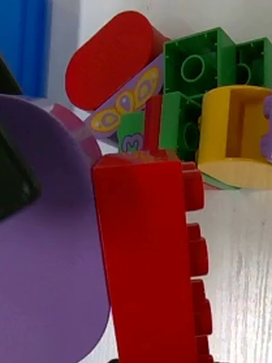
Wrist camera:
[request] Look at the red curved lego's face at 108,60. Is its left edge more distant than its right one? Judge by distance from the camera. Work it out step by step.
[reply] Normal (right, down, forward): [-0.55, -0.17, -0.82]
Result: Yes.
